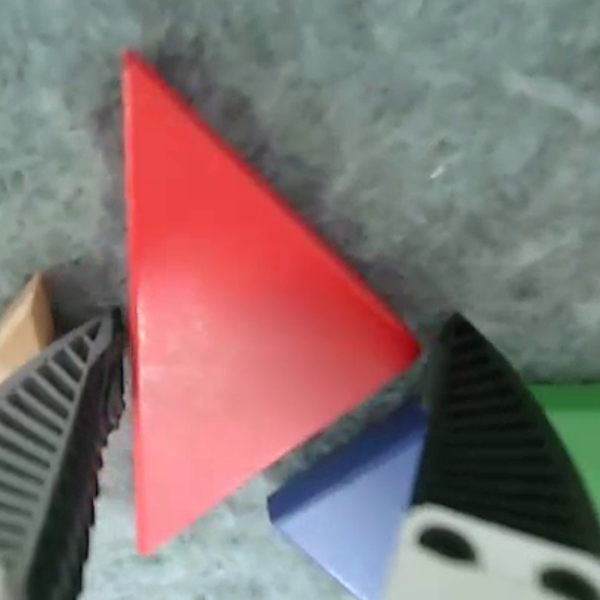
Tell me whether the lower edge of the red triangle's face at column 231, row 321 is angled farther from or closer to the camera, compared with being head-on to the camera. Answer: Farther.
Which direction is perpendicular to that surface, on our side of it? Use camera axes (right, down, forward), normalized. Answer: (0.18, 0.48, -0.86)
